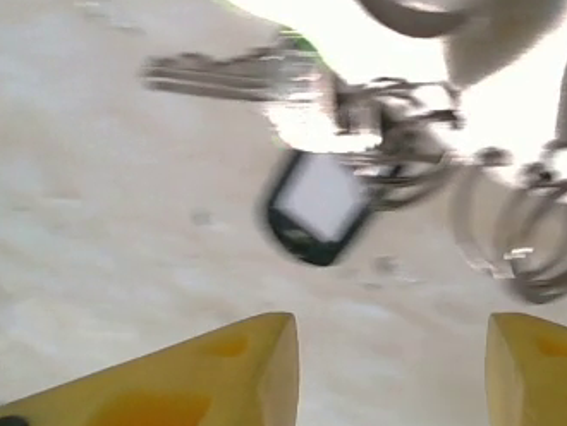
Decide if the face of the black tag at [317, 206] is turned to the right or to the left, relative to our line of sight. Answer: to the left
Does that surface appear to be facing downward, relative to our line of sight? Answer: yep
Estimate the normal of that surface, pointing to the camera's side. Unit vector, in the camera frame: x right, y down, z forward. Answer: x=-0.47, y=0.58, z=-0.66
